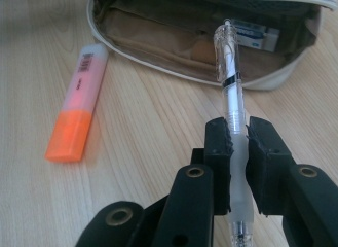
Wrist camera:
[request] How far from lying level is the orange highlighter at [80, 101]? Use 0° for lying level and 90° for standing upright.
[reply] 2 degrees
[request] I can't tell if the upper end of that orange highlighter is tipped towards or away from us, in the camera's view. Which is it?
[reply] away
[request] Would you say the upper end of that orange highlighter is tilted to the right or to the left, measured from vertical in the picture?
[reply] right
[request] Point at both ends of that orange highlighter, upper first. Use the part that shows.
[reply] [98, 43] and [61, 162]
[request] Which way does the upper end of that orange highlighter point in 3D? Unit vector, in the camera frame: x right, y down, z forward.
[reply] (0.04, -0.86, 0.51)
